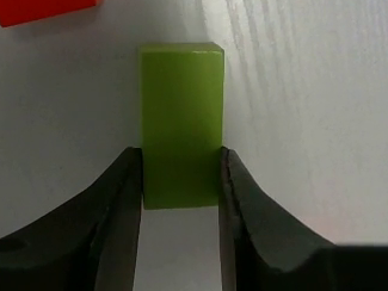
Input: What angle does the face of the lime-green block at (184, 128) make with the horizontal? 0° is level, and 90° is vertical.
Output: 2 deg
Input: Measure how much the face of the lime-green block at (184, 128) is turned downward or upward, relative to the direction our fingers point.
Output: up by 35 deg
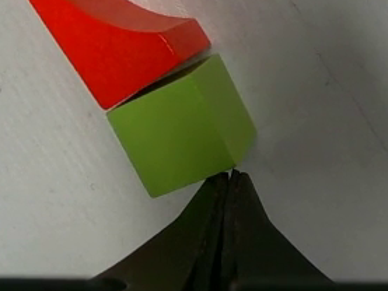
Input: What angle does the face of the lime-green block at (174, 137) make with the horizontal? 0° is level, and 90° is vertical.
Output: 3 deg
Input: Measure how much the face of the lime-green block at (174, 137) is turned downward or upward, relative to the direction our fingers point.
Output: up by 33 deg
